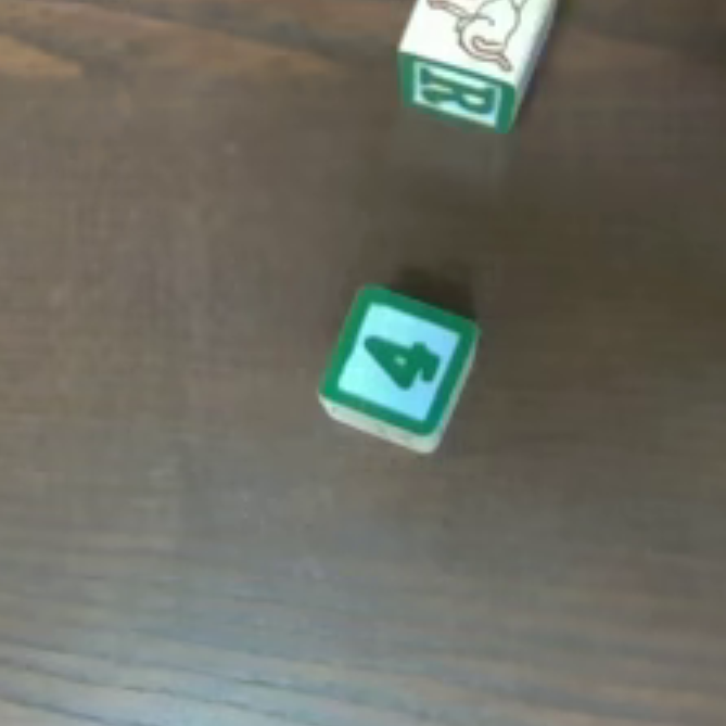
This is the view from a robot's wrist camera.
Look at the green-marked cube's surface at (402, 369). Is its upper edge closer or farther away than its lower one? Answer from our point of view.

farther away

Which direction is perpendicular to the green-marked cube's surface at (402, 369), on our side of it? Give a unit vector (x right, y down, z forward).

[-0.07, -0.20, -0.98]

